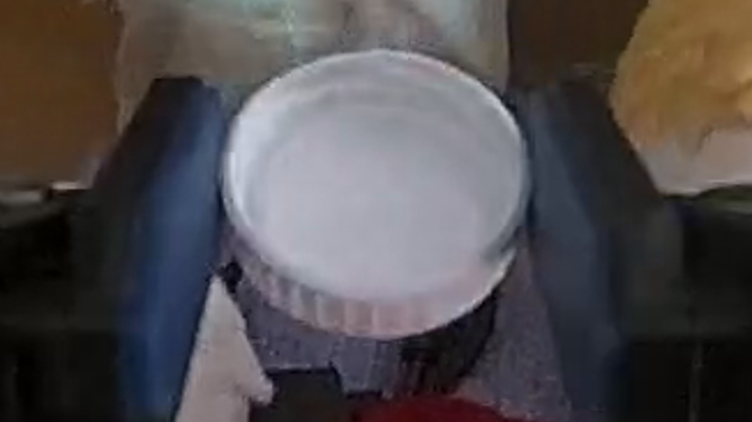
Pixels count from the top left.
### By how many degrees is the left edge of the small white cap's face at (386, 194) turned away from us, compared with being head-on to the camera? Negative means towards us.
4

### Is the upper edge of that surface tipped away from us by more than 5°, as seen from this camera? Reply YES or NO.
YES

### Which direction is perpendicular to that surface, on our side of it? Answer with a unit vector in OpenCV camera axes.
[-0.08, -0.24, -0.97]

